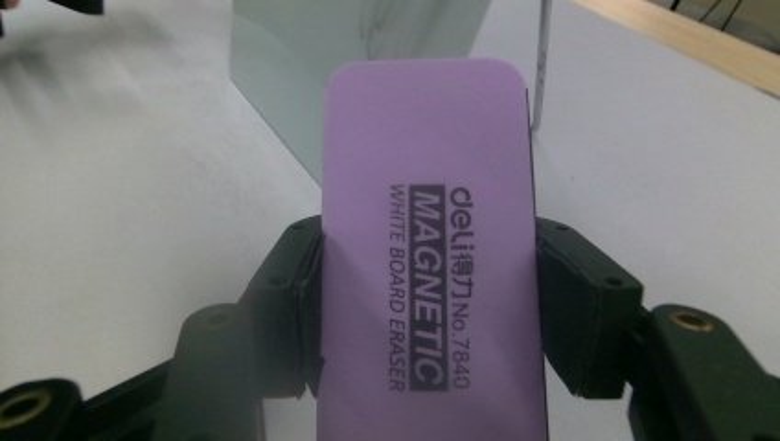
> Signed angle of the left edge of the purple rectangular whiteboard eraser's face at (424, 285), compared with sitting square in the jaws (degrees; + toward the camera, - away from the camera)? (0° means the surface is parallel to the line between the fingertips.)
-6
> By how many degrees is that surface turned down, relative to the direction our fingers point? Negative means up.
-22
